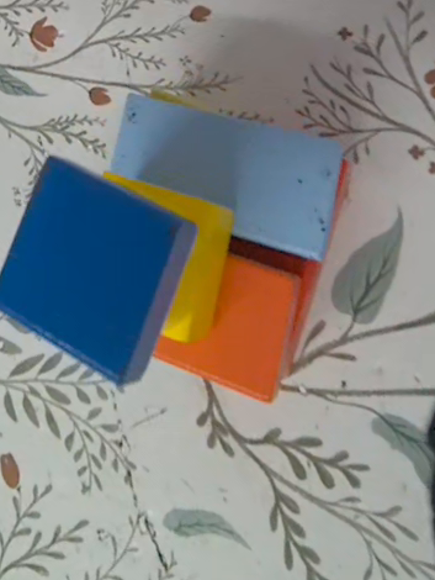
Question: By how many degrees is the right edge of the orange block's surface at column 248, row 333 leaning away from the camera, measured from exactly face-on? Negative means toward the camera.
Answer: -10

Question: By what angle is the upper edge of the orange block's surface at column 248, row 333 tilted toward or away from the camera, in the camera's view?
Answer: Toward by 3°

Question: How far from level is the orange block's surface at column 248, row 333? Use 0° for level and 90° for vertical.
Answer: 2°

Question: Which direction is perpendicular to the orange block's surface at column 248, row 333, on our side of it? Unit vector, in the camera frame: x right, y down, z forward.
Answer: (-0.21, 0.01, -0.98)

